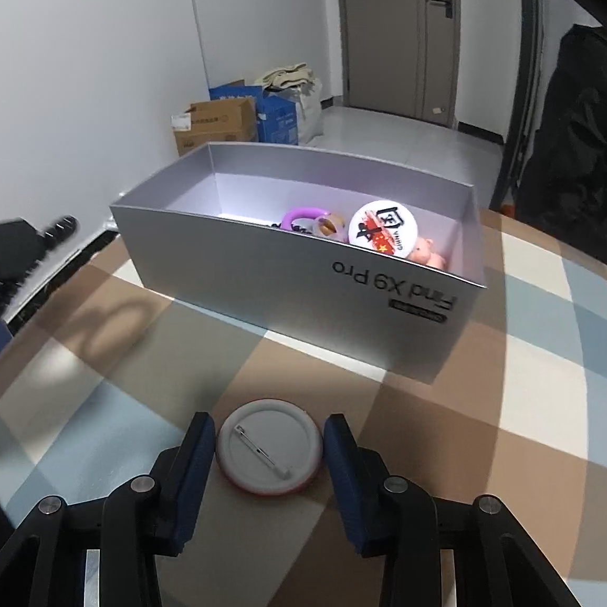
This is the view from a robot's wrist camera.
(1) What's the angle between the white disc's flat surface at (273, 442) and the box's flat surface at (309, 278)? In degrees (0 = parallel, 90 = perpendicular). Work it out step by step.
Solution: Normal (right, down, forward): (0.04, -0.69, -0.73)
Other normal: (-0.39, 0.65, -0.65)
Result: 89°
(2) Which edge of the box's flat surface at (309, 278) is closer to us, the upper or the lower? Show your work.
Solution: Normal (right, down, forward): (-0.39, 0.65, -0.65)
Result: upper
